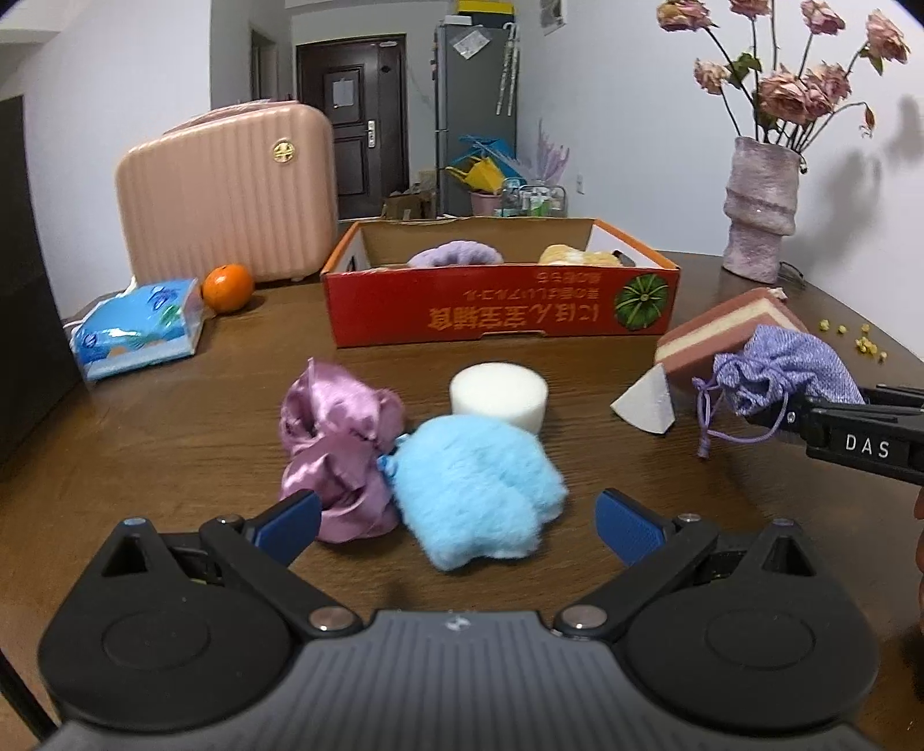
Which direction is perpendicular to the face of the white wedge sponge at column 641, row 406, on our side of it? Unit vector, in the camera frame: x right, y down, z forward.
x=-0.73, y=0.21, z=-0.65
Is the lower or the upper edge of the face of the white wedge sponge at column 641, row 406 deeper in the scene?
the lower edge
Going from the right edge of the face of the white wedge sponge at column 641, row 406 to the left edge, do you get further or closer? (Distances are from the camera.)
further
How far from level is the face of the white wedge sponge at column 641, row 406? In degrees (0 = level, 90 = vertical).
80 deg
